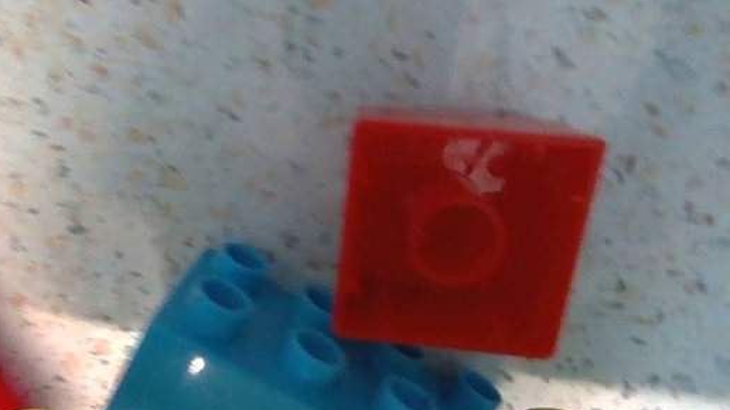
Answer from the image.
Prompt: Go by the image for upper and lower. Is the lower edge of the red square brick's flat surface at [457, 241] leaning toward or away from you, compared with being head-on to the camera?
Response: Away from me.

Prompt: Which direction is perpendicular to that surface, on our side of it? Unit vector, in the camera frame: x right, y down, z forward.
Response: (-0.10, 0.27, -0.96)

